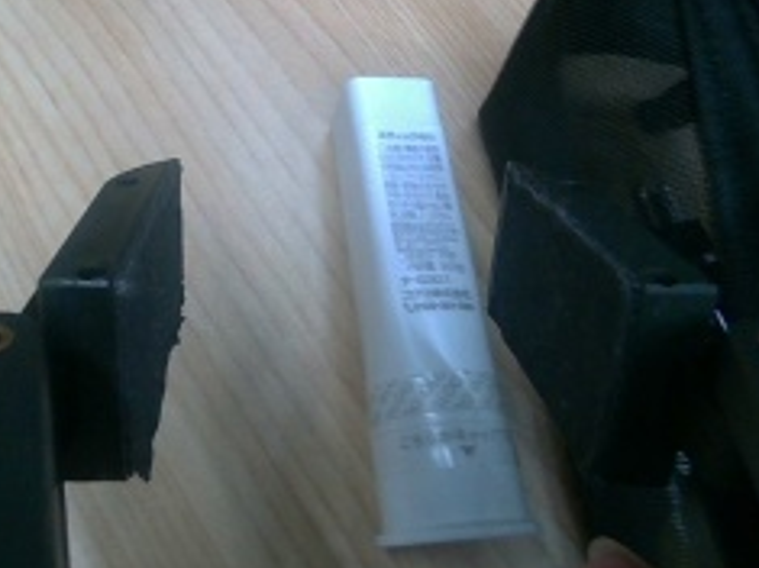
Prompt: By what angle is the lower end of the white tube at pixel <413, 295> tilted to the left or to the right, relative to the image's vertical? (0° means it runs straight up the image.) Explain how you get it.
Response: Ends: lower <450, 541>; upper <380, 74>
Result: 9 deg to the right

